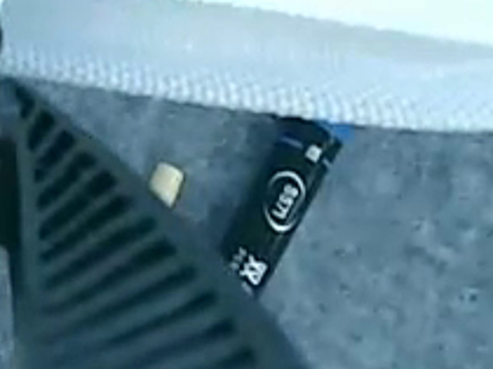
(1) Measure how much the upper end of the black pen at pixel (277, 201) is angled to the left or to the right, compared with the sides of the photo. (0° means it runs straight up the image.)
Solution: right by 27°
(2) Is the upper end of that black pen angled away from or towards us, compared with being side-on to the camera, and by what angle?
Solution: away by 10°
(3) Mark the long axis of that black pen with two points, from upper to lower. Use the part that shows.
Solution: (319, 121) and (236, 282)
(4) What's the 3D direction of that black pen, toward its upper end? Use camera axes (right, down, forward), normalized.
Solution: x=0.47, y=-0.86, z=0.17
